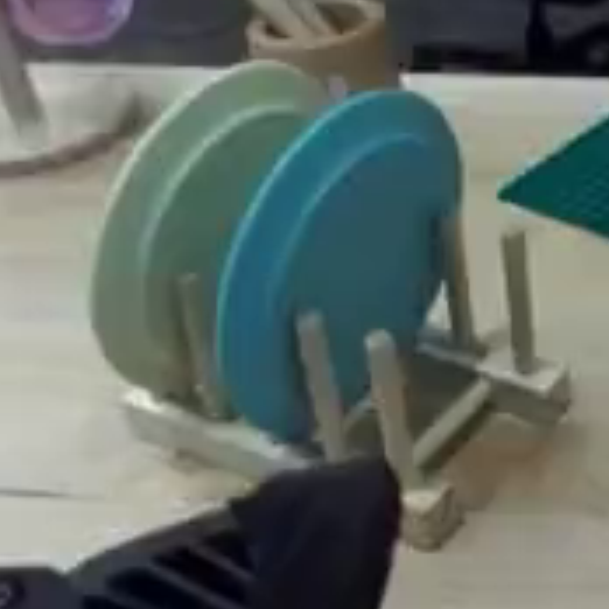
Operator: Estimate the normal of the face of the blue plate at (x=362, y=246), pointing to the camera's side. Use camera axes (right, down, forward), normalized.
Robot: [0.76, 0.36, -0.54]
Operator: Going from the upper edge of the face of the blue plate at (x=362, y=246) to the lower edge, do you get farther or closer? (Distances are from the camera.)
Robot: Farther
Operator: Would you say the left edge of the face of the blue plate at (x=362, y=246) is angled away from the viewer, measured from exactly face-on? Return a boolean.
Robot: False
